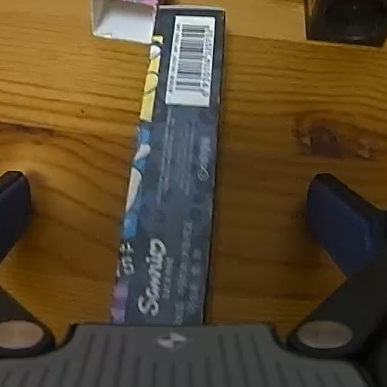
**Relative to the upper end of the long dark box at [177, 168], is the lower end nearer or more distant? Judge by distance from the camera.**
Nearer

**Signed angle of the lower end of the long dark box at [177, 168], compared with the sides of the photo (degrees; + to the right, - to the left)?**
-8

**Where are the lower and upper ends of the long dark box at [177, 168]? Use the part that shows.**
[154, 329] and [198, 6]

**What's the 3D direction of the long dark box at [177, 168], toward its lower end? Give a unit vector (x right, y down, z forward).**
x=-0.10, y=0.92, z=-0.38

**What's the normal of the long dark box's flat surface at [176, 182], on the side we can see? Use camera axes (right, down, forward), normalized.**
x=0.02, y=-0.37, z=-0.93

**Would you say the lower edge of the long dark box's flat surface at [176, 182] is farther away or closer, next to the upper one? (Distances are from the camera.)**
Closer

